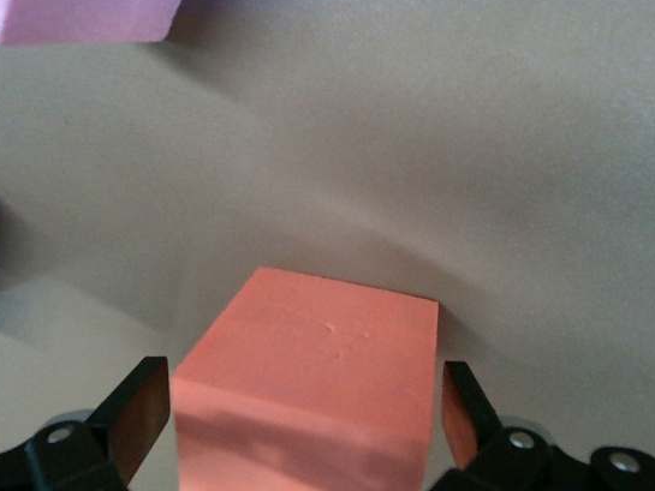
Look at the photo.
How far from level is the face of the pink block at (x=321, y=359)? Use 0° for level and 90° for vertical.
90 degrees
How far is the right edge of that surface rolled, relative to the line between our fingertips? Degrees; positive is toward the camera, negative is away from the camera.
-7
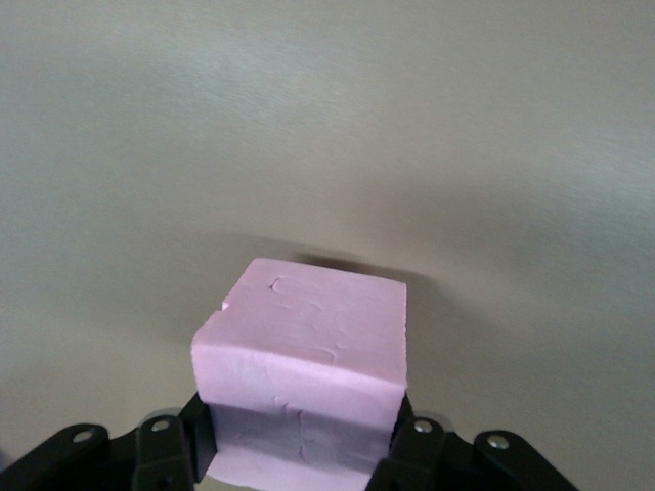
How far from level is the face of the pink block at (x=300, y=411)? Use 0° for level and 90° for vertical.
8 degrees
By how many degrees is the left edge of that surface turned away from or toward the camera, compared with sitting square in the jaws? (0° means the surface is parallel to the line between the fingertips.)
away from the camera by 10 degrees
